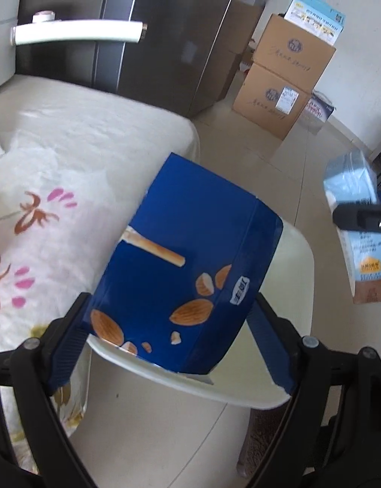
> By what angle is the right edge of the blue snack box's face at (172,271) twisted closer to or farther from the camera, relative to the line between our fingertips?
3° farther
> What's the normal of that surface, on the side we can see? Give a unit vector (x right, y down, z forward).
[0.16, -0.13, -0.98]
